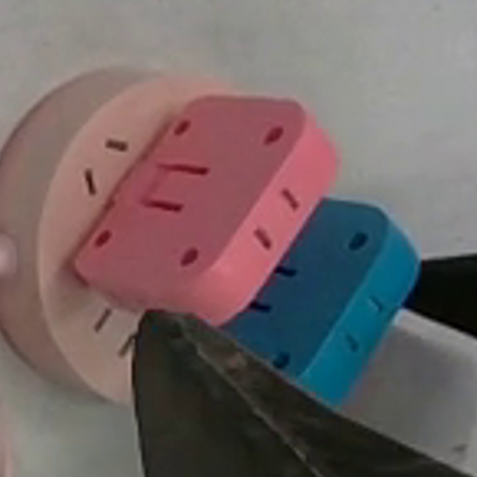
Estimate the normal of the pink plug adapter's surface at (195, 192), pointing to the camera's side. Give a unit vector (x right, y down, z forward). (-0.53, -0.61, -0.58)
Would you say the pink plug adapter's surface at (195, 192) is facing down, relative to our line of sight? no
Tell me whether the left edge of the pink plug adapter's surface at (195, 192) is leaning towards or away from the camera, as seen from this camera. away
